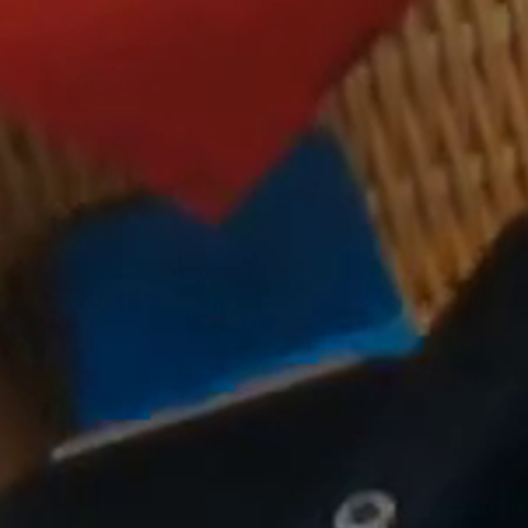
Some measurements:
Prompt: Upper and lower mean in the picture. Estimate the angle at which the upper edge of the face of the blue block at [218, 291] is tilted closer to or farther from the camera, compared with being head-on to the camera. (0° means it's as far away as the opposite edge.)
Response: 47 degrees farther

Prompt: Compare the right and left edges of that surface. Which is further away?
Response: Left

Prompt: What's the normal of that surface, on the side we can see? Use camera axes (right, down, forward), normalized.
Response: (-0.32, -0.70, -0.63)

